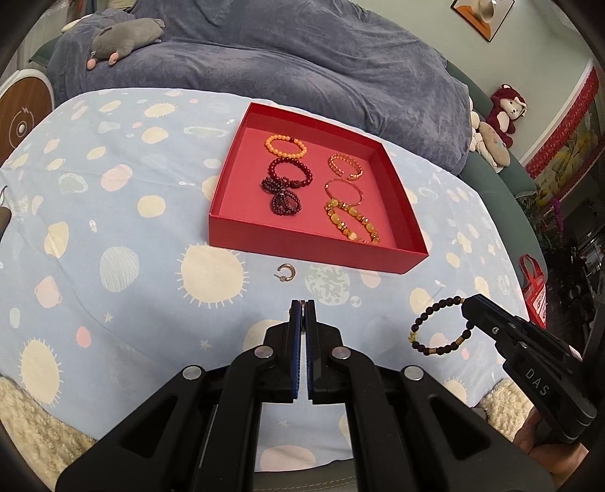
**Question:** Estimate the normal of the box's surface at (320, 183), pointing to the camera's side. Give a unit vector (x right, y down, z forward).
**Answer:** (0.32, -0.51, -0.79)

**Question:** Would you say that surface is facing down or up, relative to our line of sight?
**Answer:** up

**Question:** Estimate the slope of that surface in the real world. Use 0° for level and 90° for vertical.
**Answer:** 1°

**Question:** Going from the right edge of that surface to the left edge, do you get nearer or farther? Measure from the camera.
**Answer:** nearer

